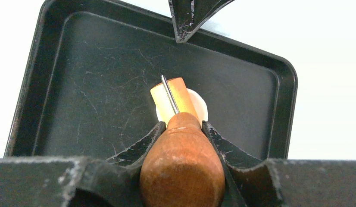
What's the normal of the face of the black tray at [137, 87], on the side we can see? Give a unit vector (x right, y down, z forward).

[0.27, -0.01, -0.96]

